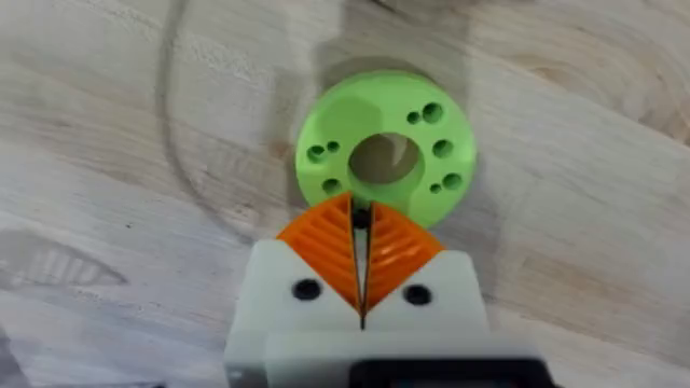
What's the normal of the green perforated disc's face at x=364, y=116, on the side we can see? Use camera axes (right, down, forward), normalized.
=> [0.01, 0.47, -0.88]
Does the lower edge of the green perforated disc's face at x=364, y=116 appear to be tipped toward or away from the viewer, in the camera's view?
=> Away.
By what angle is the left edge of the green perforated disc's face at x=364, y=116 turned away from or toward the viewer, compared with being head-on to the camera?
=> 3 degrees toward.
